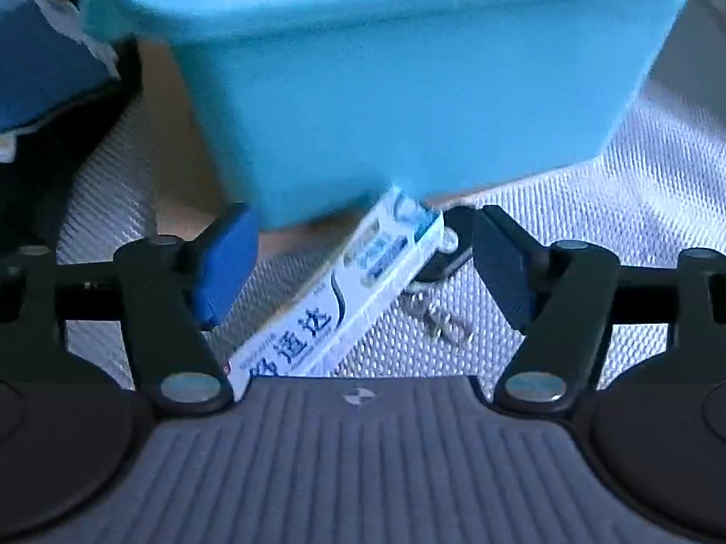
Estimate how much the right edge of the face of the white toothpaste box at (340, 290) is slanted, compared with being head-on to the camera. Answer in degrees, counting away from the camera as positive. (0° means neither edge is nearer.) -5
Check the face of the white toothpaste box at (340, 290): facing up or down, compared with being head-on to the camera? Up.
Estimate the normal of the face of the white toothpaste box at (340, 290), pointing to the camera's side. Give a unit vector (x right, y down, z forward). [-0.05, -0.42, -0.91]
